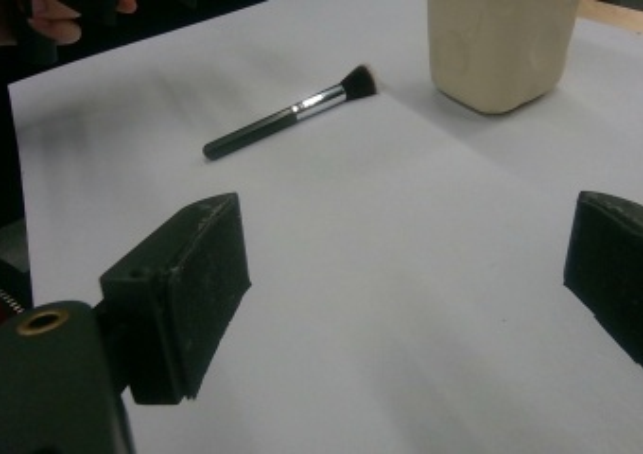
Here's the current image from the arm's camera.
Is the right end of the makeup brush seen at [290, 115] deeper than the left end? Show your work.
Ends: right [373, 77]; left [205, 155]
Axis, left to right (right, down, forward): (0.83, -0.50, 0.24)
Result: Yes
